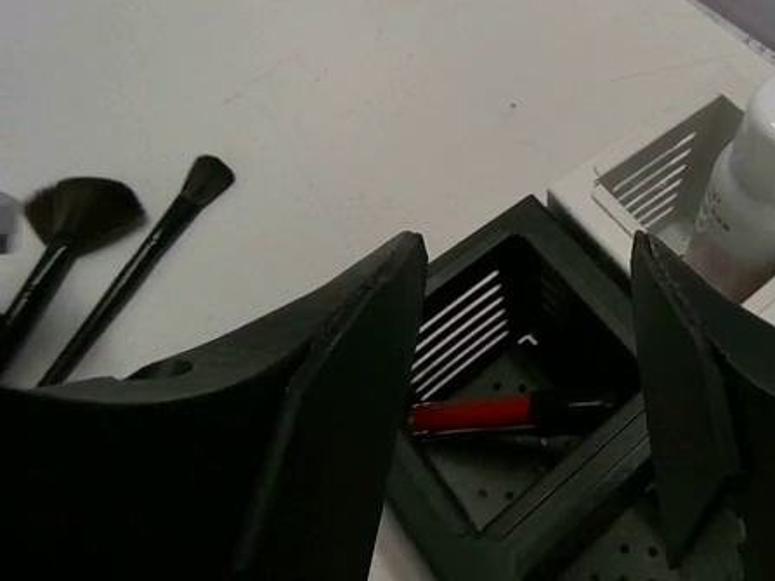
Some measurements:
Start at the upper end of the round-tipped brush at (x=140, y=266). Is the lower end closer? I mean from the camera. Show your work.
Ends: lower (x=45, y=387); upper (x=222, y=161)
Axis, upper to lower (right, down, forward): x=-0.46, y=0.85, z=-0.27
Result: yes
